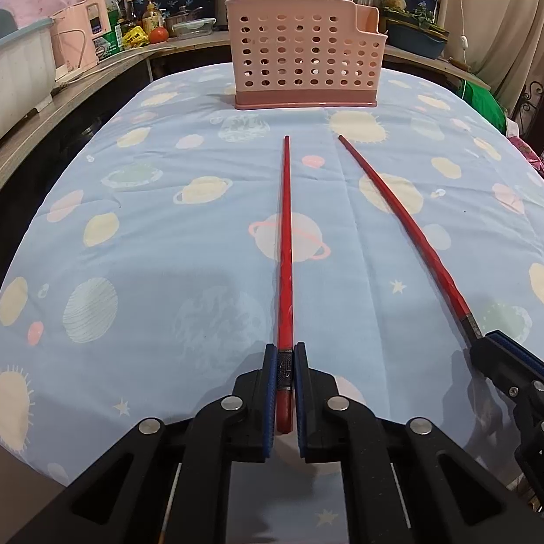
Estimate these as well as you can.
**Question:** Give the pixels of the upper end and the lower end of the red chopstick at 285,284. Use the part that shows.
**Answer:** 286,136 and 284,433

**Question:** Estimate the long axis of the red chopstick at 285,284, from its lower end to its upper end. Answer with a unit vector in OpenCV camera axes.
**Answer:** x=0.03, y=-0.83, z=0.56

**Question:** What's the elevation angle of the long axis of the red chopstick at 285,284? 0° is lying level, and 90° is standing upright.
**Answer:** 1°

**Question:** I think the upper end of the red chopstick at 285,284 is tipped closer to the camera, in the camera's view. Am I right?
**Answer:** No

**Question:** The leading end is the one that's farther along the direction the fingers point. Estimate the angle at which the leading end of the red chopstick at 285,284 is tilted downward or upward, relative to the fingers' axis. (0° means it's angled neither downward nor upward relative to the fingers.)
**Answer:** Up by 43°

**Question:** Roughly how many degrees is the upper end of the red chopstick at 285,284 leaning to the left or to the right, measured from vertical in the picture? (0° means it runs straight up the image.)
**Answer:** 0°

